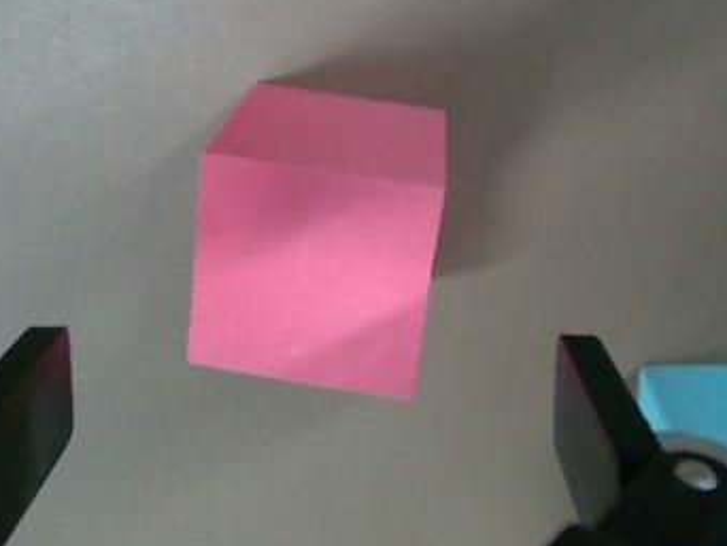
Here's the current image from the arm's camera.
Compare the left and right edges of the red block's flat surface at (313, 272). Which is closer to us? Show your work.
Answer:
Normal (right, down, forward): [-0.08, 0.47, -0.88]
Result: The right edge.
